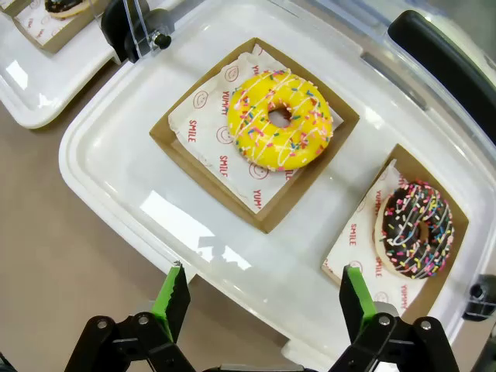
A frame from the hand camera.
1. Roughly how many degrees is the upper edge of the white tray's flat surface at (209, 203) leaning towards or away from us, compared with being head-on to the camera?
Away by 7°
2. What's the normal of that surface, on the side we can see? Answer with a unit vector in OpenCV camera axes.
[0.12, -0.19, -0.97]
